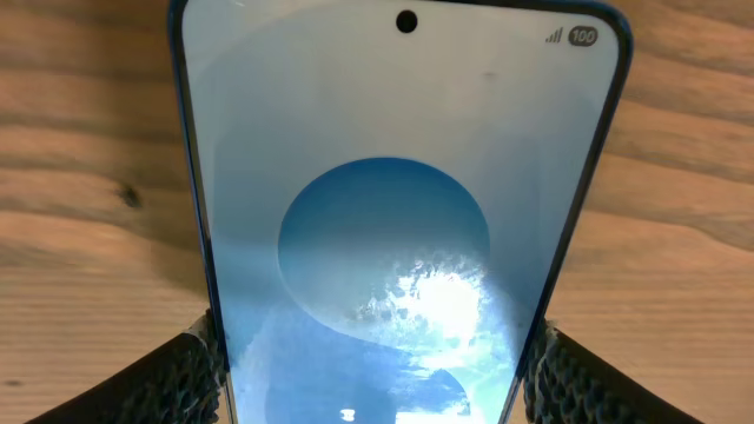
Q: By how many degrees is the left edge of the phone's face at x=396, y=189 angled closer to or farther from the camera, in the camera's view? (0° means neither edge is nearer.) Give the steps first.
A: Normal (right, down, forward): (0.02, 0.41, -0.91)
Result: closer by 4 deg
